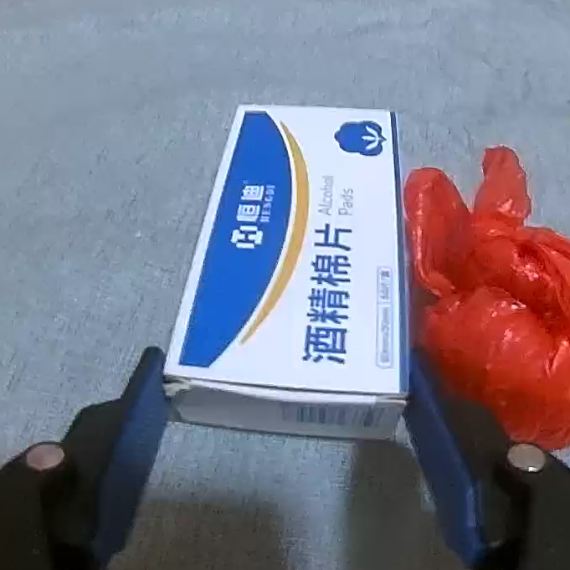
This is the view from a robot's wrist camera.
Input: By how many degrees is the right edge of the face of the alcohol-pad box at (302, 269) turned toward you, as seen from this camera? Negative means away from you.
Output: 2
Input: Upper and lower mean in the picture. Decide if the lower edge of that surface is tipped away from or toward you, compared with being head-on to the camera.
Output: toward me
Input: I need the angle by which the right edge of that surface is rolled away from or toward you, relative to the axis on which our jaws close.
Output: toward me by 4°
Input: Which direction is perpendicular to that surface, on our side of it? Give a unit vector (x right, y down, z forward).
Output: [-0.05, -0.57, -0.82]
